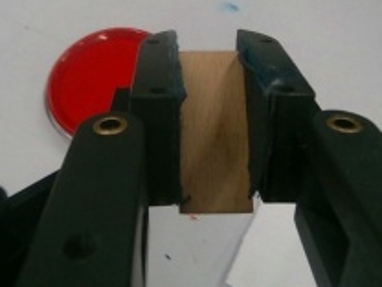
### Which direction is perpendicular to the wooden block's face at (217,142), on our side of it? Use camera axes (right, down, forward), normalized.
x=0.02, y=-0.19, z=-0.98

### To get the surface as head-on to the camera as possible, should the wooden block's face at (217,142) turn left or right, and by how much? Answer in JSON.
{"turn": "left", "degrees": 5}

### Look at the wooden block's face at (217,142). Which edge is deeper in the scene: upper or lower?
upper

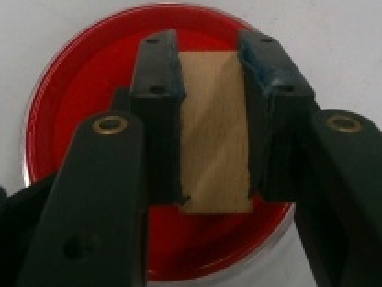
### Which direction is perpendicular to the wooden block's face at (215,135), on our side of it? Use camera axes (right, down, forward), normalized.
x=-0.01, y=-0.07, z=-1.00

